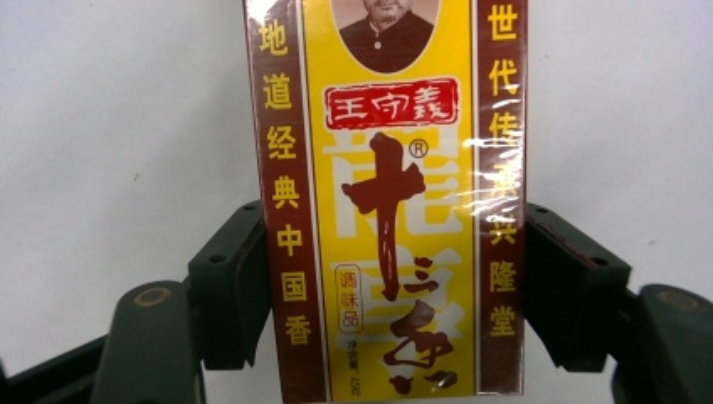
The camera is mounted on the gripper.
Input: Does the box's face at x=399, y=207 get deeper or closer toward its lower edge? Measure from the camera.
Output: Deeper
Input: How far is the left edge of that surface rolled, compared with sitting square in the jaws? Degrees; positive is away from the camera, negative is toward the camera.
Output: 3
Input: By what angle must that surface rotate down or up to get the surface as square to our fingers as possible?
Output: Turn it 10° down
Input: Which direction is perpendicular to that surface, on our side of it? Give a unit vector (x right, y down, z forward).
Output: (-0.05, 0.13, -0.99)
